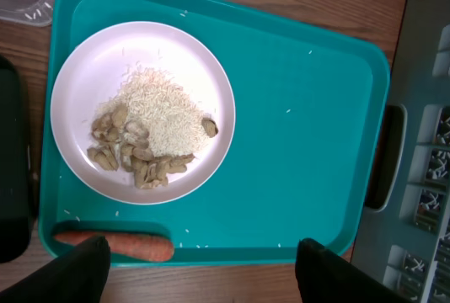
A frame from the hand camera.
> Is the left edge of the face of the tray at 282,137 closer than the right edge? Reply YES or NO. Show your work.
Normal (right, down, forward): [0.38, 0.16, -0.91]
Result: YES
